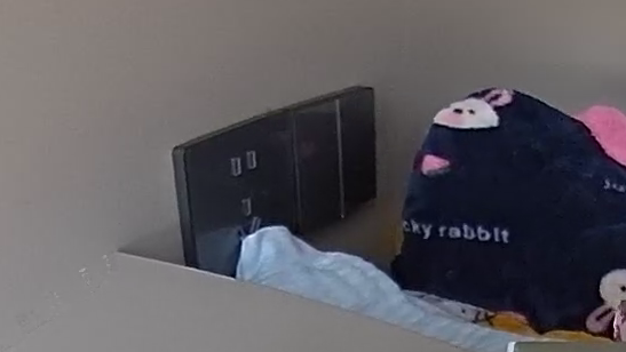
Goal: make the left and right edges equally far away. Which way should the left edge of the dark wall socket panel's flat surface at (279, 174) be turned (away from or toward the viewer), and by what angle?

Turn it away from the viewer by 52°.

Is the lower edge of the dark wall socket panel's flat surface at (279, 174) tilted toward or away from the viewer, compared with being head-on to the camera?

Away from the viewer.

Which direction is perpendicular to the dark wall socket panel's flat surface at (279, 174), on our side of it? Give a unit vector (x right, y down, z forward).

(0.80, 0.13, -0.58)

